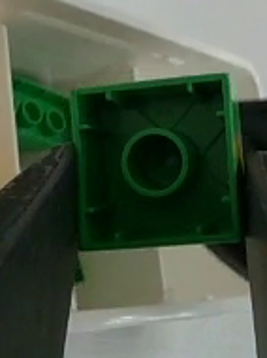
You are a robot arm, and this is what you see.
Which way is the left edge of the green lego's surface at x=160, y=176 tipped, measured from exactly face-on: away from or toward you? away
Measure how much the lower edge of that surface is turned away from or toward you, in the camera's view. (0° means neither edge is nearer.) toward by 2°
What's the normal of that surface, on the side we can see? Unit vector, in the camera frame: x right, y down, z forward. [-0.20, -0.03, -0.98]
